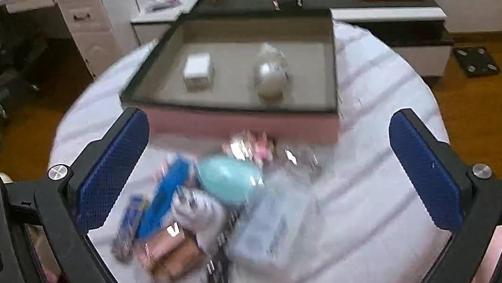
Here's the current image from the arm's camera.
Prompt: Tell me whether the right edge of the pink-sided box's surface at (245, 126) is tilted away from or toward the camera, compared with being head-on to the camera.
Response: Toward.

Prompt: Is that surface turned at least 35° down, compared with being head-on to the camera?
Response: Yes.

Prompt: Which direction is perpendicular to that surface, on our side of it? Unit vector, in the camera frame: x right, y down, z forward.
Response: (-0.19, 0.77, -0.61)

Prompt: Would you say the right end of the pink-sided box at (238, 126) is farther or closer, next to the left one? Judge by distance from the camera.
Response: Closer.

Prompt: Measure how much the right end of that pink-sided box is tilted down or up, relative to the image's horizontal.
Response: 3° down.

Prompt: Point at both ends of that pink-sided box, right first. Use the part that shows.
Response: (340, 126) and (137, 117)

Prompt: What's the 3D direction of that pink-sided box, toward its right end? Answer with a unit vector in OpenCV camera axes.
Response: (0.97, 0.04, -0.25)

